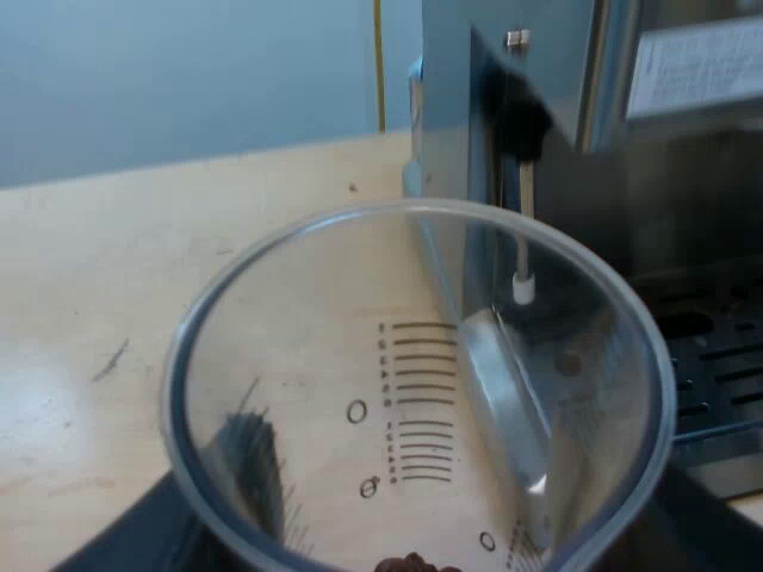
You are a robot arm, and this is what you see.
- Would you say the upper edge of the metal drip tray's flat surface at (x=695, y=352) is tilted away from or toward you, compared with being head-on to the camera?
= Away
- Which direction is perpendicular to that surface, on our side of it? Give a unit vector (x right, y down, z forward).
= x=-0.07, y=-0.72, z=-0.69
